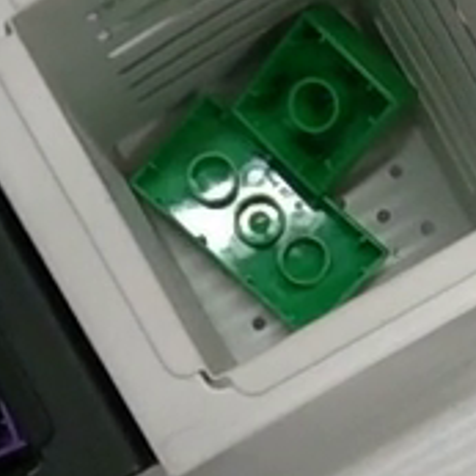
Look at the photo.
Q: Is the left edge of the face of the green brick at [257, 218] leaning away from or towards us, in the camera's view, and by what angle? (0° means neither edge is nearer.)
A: away from us by 6°
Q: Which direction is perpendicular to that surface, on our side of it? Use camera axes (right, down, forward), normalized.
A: (-0.13, -0.03, -0.99)
